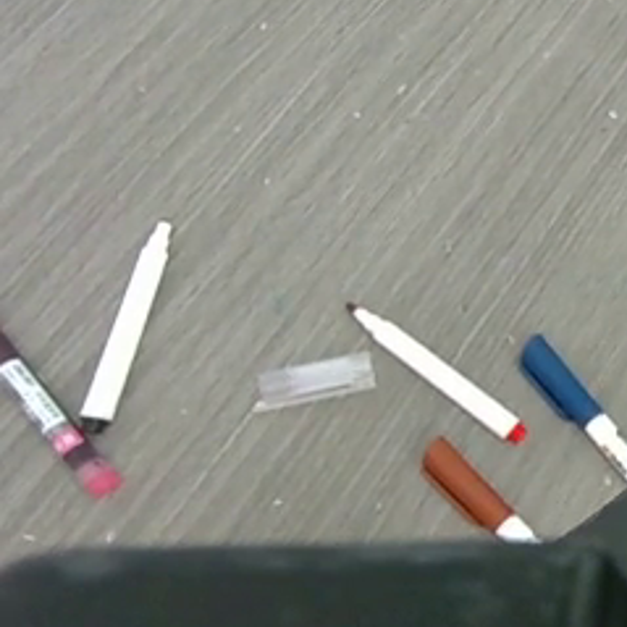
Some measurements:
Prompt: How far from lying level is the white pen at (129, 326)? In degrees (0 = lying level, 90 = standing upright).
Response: 2°

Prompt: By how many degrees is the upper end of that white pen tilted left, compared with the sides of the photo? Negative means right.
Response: -20

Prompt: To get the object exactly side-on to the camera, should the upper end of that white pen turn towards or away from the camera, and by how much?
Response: turn it 14° towards the camera

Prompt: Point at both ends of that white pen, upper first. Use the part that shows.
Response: (166, 223) and (90, 434)

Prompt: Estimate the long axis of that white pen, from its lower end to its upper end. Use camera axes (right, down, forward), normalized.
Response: [0.23, -0.93, 0.29]

